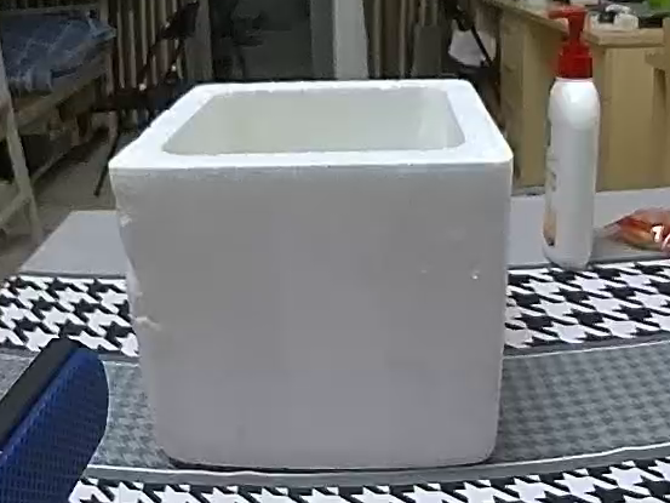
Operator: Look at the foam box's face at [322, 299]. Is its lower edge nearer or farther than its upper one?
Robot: farther
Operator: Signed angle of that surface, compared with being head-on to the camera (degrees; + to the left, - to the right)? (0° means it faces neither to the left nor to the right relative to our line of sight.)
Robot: 4
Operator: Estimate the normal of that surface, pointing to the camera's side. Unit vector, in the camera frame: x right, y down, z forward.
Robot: x=-0.05, y=0.40, z=-0.91
